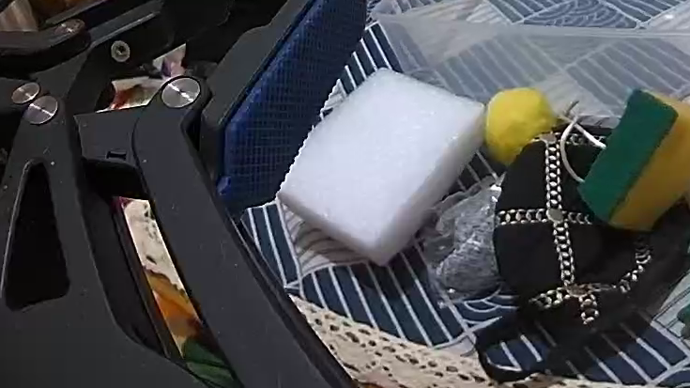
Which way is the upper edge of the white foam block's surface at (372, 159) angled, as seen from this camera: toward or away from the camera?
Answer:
Away.
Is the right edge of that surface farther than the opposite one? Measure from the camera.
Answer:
No.
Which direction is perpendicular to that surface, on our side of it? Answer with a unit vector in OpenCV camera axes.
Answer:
(-0.31, -0.54, -0.78)
